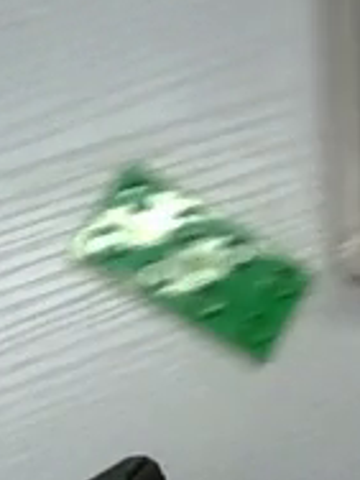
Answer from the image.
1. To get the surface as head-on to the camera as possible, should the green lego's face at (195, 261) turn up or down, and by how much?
Turn it 9° down.
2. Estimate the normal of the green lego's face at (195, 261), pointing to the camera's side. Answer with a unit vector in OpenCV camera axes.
x=0.05, y=-0.18, z=-0.98
